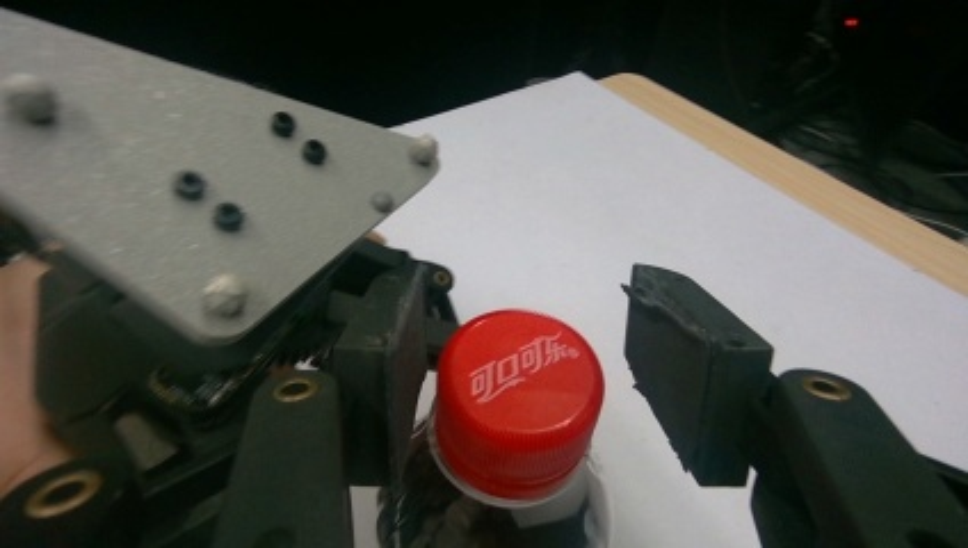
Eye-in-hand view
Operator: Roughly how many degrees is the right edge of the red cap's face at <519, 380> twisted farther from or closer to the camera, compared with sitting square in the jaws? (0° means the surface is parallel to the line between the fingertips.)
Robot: Farther from the camera by 5°.
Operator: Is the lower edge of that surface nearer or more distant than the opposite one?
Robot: Nearer.
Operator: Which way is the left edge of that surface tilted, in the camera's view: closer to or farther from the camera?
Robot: Closer to the camera.
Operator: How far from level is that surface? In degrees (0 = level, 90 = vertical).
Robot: 6°.
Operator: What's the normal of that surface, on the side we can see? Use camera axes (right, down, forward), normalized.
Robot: x=0.10, y=-0.72, z=-0.68
